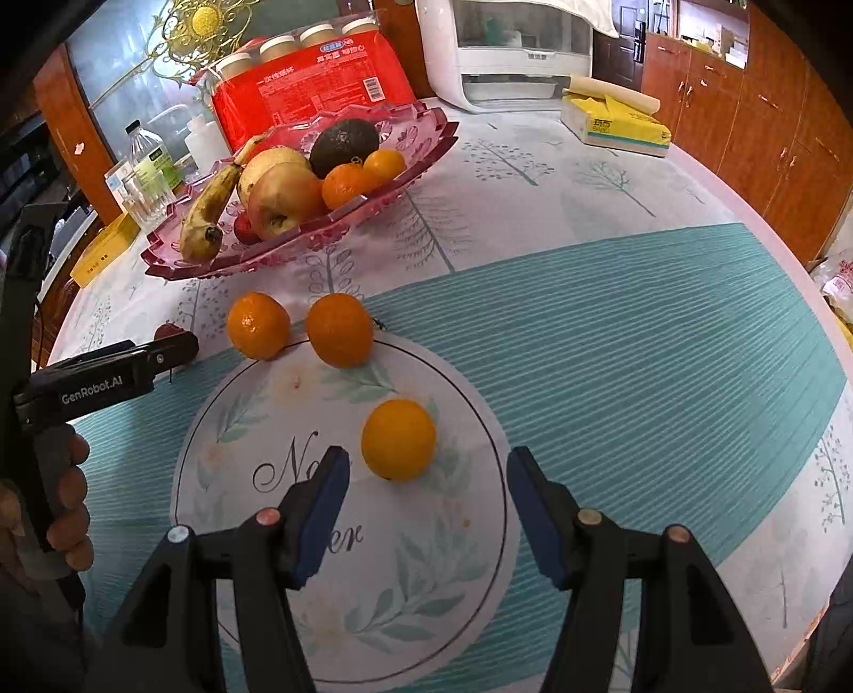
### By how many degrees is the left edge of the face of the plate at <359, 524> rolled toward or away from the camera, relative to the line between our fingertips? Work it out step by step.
Normal (right, down, forward): x=-0.11, y=-0.54, z=-0.83
Line between the fingertips: x=1.00, y=0.00, z=0.00
Result: away from the camera by 7°

